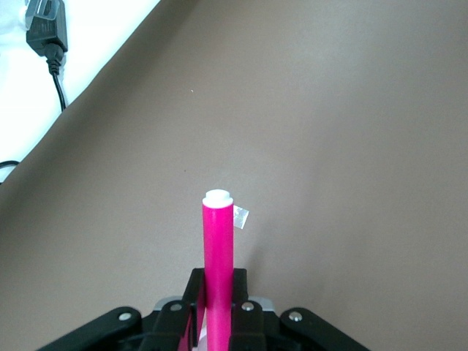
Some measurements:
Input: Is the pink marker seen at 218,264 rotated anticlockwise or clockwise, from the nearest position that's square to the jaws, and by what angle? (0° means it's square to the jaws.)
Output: 3 degrees clockwise
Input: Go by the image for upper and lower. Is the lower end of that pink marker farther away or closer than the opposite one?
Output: Farther away
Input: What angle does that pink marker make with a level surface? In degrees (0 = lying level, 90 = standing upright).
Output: 34 degrees
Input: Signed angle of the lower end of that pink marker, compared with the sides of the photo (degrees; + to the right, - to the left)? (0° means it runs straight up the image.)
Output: 0
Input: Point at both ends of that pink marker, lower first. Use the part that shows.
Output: 218,350 and 219,189
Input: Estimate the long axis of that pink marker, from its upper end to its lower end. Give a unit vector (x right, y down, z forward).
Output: (-0.02, 0.96, 0.26)
